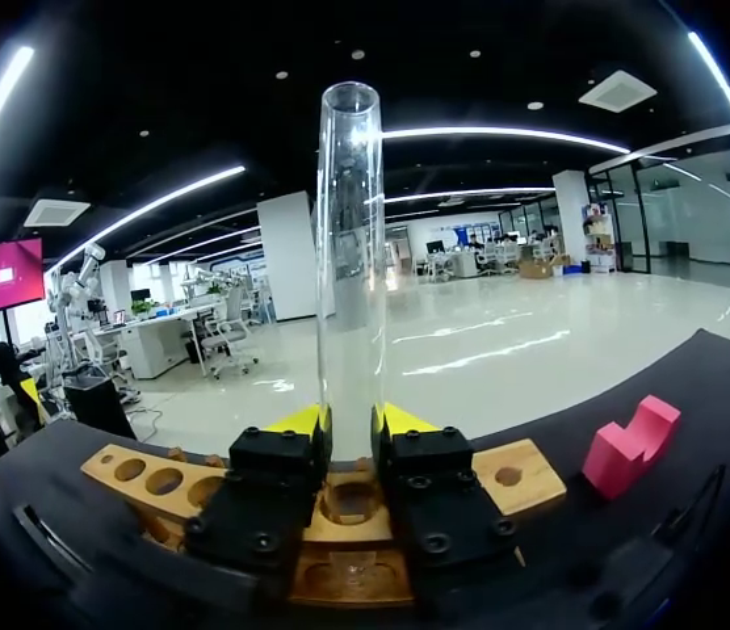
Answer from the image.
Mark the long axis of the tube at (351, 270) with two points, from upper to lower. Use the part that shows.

(355, 83) and (350, 460)

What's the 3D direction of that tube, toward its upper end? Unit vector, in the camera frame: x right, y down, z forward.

[0.01, -1.00, -0.06]

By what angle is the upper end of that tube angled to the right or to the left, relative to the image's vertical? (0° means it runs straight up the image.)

Right by 1°

